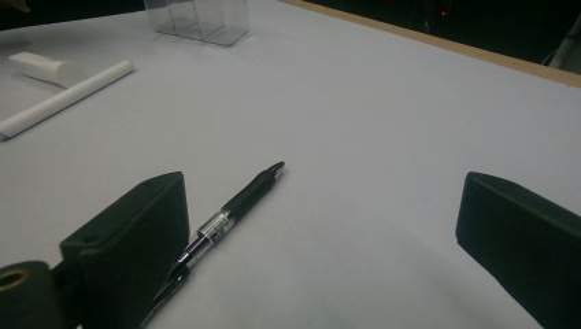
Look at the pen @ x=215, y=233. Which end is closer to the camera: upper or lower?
the lower end
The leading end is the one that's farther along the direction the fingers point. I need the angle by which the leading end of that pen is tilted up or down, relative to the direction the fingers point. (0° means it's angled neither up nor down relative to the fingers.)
26° up
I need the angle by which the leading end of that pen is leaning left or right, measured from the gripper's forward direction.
33° right
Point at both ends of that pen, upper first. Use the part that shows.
x=280, y=160 and x=135, y=322
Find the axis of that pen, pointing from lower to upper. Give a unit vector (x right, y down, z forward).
x=0.50, y=-0.60, z=0.62
